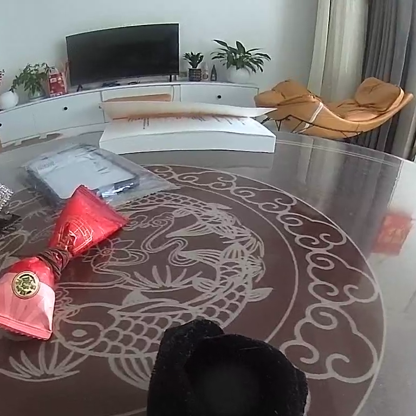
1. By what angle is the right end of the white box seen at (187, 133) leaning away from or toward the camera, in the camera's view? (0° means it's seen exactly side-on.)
away by 7 degrees
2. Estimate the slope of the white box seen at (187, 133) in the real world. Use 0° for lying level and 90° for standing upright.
1 degree
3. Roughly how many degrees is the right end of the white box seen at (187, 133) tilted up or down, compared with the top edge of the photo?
up by 2 degrees
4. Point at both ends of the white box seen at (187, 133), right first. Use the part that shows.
(275, 135) and (99, 141)
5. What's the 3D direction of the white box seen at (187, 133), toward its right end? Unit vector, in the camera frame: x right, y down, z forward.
x=0.99, y=-0.05, z=0.16
